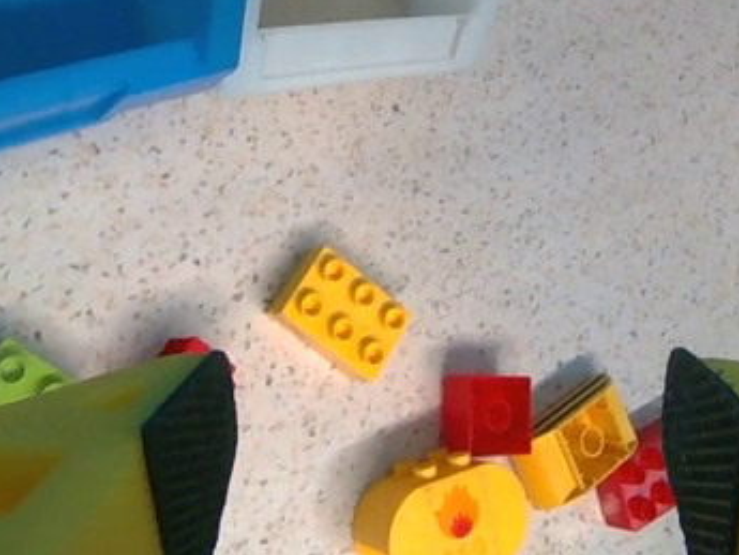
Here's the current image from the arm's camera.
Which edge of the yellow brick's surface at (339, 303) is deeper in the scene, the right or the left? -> Right
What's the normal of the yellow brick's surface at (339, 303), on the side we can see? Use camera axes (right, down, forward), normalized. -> [0.42, -0.06, -0.90]
